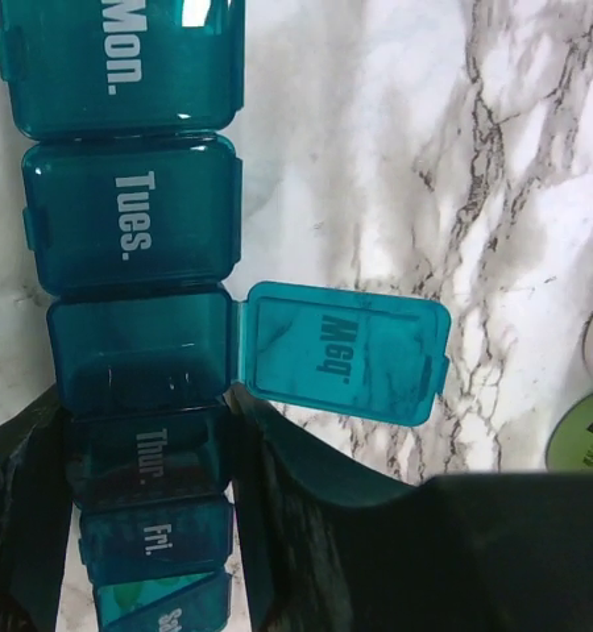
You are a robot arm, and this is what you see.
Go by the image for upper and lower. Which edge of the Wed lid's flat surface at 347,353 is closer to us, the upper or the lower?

Upper.

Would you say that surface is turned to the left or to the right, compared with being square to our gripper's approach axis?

Left.

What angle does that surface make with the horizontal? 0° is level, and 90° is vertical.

35°.

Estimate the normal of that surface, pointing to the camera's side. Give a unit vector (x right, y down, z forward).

(-0.17, 0.39, -0.90)

